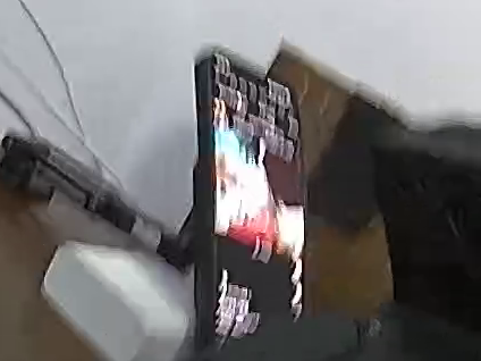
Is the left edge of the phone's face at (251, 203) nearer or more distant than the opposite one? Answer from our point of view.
nearer
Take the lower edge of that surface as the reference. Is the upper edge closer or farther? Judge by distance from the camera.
farther
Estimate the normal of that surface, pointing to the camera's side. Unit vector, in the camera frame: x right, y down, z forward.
x=0.73, y=-0.23, z=-0.64
